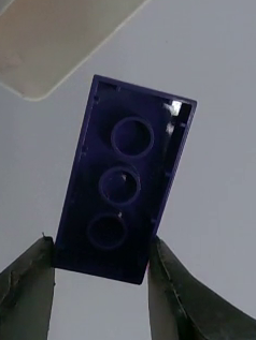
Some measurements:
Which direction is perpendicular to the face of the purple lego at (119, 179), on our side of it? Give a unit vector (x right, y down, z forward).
[0.03, 0.22, -0.97]
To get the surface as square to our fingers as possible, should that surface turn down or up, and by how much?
turn it down by 35 deg
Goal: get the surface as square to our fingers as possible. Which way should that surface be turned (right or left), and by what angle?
0 deg
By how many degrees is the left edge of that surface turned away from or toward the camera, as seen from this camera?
0 deg
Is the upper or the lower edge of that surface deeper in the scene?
lower
